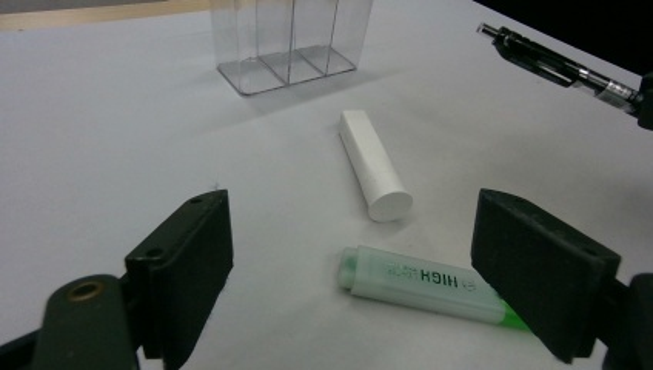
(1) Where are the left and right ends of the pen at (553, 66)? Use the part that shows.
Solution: (477, 29) and (644, 108)
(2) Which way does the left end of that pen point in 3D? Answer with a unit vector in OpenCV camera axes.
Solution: (-0.87, -0.48, 0.09)
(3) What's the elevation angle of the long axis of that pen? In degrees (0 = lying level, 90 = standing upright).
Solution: 9 degrees.
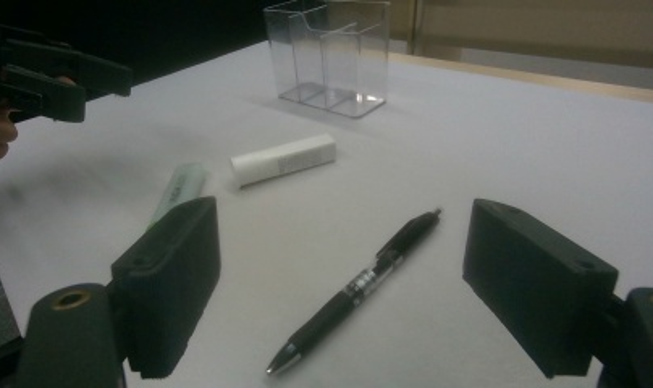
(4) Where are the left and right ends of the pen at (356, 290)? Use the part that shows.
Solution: (269, 376) and (438, 207)
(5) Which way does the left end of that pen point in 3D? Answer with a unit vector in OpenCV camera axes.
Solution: (-0.67, 0.48, -0.57)
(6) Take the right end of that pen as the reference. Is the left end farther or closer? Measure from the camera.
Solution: Closer.
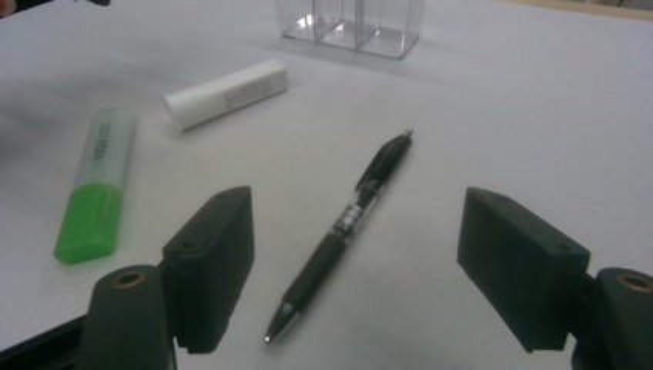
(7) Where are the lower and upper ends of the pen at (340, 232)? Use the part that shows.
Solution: (268, 343) and (408, 128)
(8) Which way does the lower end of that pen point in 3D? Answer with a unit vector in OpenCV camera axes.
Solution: (-0.50, 0.64, -0.58)
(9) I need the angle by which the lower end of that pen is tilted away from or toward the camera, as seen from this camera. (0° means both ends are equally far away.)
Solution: Toward by 35 degrees.
